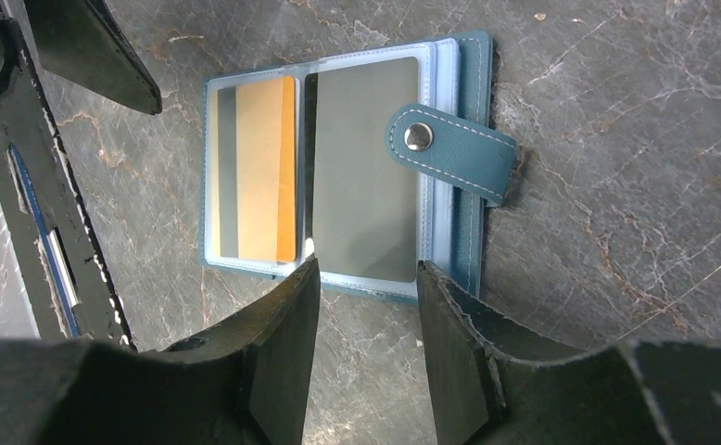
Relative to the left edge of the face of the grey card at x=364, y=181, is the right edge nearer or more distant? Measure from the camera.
nearer
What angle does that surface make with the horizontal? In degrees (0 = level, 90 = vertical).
4°
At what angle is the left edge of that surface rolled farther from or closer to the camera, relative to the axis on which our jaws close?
farther from the camera by 28°
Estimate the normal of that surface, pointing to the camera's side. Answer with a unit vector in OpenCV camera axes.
(-0.49, 0.07, -0.87)
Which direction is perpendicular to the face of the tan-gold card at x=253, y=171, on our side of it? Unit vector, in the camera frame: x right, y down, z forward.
(-0.50, 0.03, -0.87)
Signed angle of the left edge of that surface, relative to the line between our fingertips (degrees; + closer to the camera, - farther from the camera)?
-28
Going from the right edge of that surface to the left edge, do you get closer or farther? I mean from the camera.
farther
